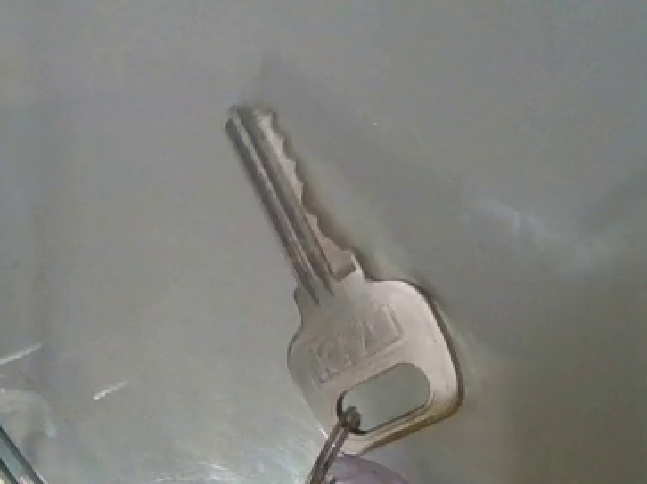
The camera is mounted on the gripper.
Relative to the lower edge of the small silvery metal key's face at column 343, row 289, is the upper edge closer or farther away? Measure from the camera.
closer
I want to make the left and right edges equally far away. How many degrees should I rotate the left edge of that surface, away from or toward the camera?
turn it 49° toward the camera
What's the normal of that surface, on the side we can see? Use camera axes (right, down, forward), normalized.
[-0.74, 0.27, -0.62]
